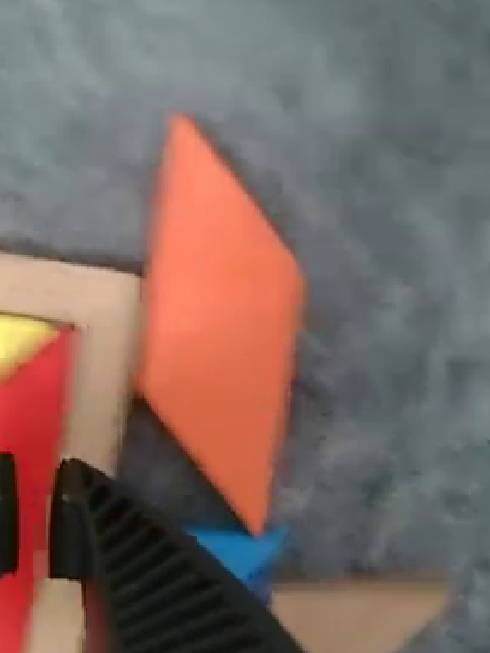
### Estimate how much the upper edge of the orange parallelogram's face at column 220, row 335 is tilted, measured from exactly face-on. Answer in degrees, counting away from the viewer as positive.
-2

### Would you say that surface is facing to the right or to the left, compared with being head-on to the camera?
right

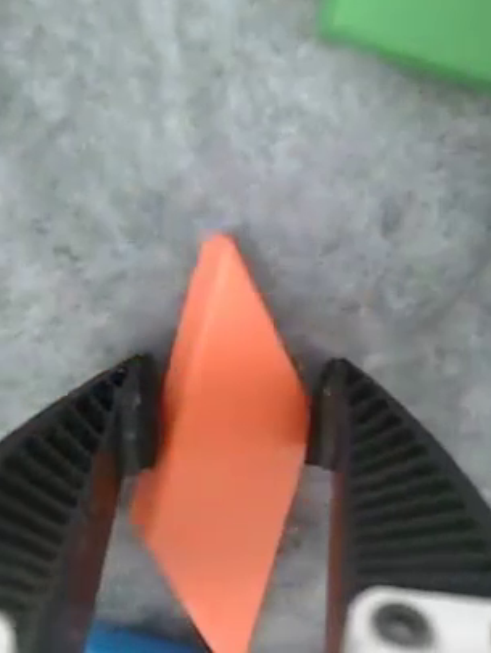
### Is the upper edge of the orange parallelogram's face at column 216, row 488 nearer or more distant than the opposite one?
nearer

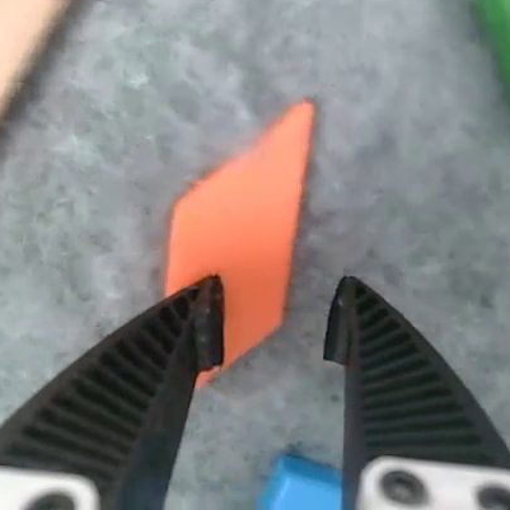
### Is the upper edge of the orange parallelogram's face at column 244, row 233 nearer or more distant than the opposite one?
nearer

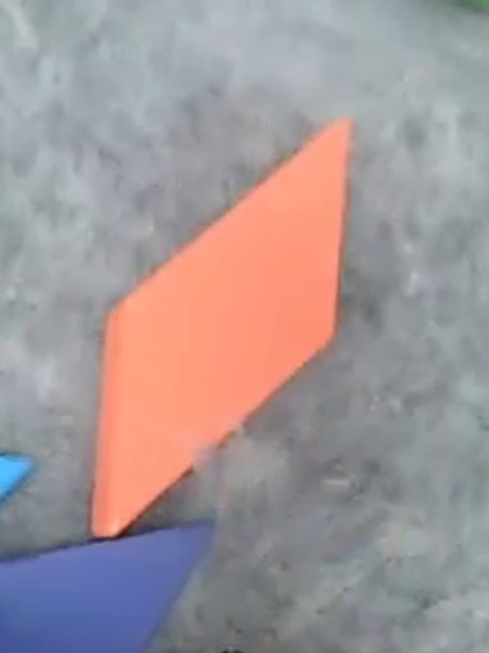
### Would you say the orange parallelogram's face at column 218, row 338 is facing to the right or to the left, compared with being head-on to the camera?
right

